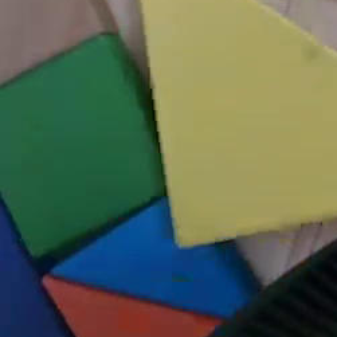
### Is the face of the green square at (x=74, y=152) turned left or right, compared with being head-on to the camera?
Left

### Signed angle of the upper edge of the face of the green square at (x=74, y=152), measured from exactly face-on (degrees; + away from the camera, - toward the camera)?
-7

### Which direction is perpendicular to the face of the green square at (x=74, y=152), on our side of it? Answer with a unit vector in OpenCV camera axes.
[-0.42, 0.13, -0.90]

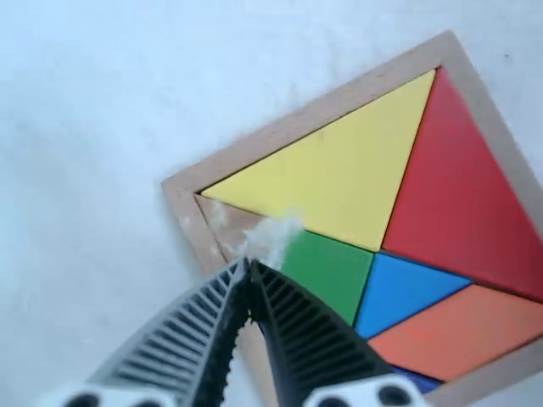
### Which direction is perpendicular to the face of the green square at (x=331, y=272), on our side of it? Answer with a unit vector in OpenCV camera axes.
[-0.15, -0.04, -0.99]

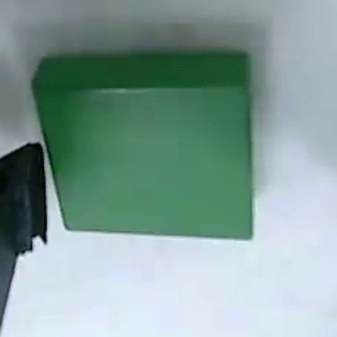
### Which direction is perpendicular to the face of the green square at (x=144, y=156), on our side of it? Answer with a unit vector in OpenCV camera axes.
[-0.10, 0.64, -0.76]

